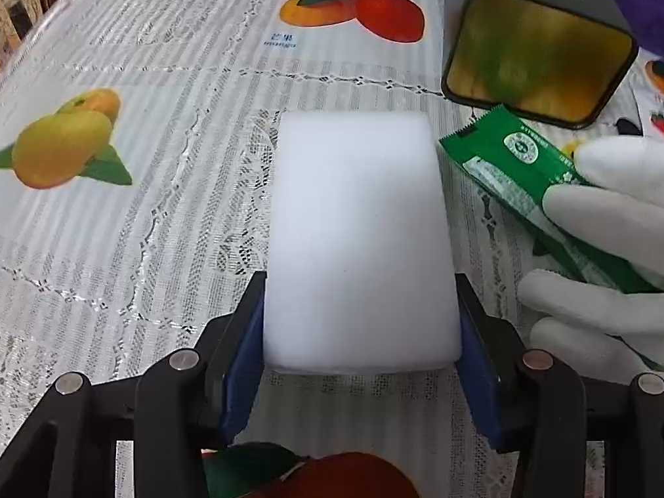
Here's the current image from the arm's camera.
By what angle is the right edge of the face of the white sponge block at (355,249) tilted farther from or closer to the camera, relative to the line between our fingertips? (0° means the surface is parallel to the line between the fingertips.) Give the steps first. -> Normal (right, down, forward): [0.00, -0.34, -0.94]
Line between the fingertips: [1.00, 0.01, -0.05]
Result: Farther from the camera by 3 degrees.
